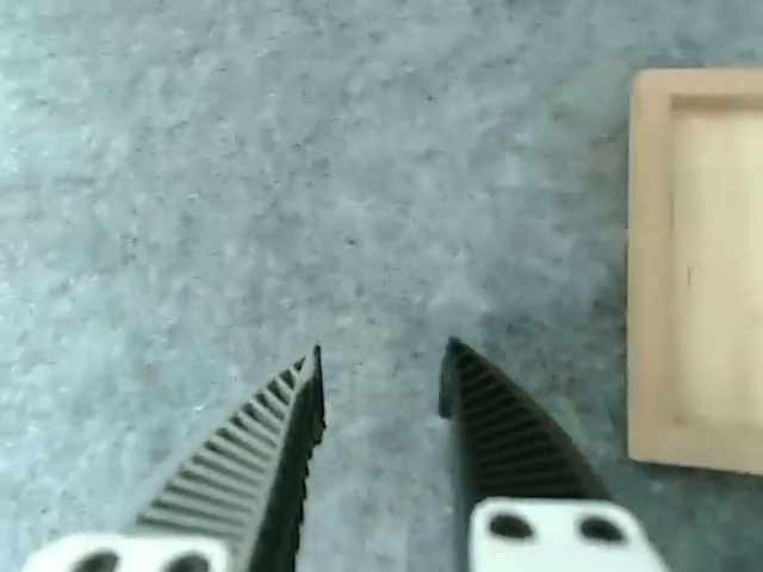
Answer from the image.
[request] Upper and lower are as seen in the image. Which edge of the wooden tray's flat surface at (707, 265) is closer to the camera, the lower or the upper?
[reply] lower
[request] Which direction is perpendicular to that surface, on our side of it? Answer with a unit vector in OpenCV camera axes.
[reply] x=-0.08, y=-0.23, z=-0.97
